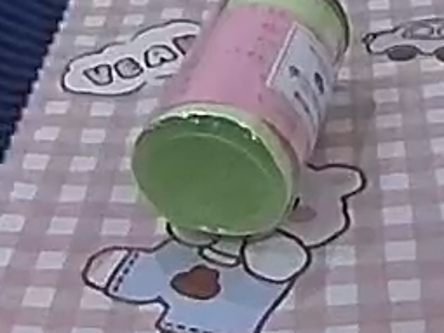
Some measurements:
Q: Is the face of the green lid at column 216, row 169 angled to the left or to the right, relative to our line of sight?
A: Left.
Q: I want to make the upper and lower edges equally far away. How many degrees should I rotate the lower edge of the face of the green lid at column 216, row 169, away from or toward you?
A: Turn it 37° toward me.
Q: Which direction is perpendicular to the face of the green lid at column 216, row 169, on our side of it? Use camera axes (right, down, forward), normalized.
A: (-0.22, 0.58, -0.79)
